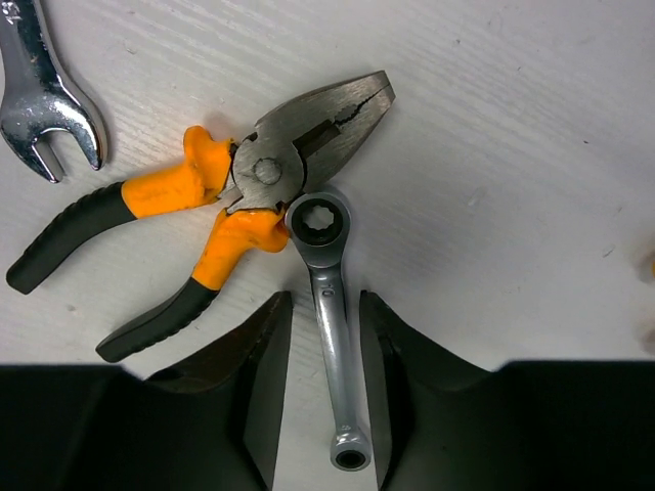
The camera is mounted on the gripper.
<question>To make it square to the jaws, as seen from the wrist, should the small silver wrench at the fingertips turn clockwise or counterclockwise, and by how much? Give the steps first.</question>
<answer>Ends: upper 314,193; lower 354,470
Axis, lower to upper (right, down, forward): [-0.12, -0.86, -0.50]
Fingers: [0.00, -0.76, 0.65]
Result: turn it clockwise by 6 deg</answer>
